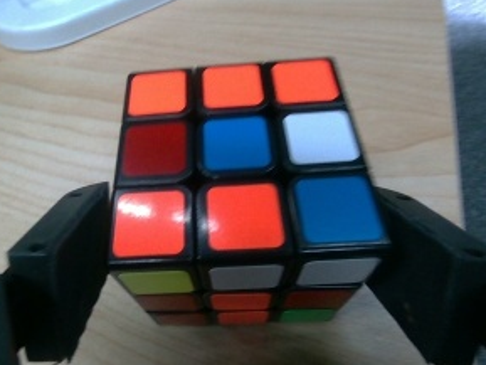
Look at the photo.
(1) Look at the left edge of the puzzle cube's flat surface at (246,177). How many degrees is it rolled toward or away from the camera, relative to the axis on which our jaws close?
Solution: away from the camera by 5°
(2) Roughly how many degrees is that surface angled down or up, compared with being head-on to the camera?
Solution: up by 30°
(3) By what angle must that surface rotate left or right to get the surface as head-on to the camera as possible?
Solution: turn it left by 2°
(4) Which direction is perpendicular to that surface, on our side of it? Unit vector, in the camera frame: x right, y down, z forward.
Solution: [0.03, -0.48, -0.88]
